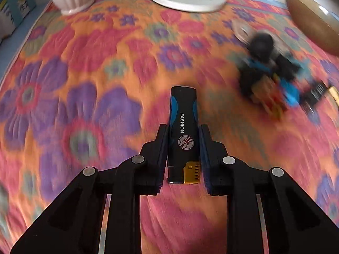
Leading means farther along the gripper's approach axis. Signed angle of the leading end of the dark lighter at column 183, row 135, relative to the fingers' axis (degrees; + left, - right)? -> -1
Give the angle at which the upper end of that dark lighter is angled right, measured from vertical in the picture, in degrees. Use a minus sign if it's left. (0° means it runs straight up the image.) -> 0
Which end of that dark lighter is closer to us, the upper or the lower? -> The lower end
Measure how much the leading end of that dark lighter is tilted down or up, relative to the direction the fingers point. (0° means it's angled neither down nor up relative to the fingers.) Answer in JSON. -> {"direction": "up", "degrees": 31}
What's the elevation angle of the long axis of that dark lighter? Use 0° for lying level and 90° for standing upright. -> 7°
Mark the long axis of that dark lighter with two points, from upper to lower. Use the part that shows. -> column 183, row 85 and column 183, row 184
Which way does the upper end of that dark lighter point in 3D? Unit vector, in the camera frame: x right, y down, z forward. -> x=0.05, y=-0.87, z=0.49
